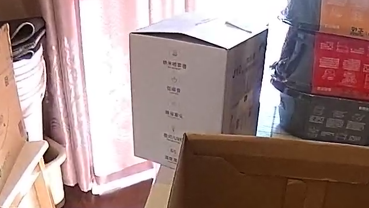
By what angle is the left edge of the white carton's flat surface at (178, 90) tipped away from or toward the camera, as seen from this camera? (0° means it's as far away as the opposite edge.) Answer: 32° away from the camera
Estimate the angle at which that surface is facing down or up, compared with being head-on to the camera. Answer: 20° down
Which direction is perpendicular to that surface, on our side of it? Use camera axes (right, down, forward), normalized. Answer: [-0.49, 0.32, -0.81]
